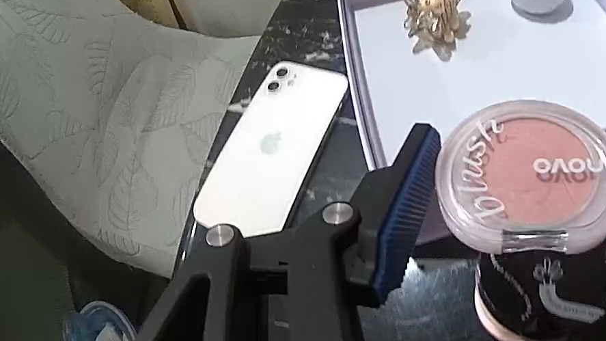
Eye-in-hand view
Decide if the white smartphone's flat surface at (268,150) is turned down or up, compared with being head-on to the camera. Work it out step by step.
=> Normal (right, down, forward): x=-0.31, y=-0.47, z=-0.83
Result: Up
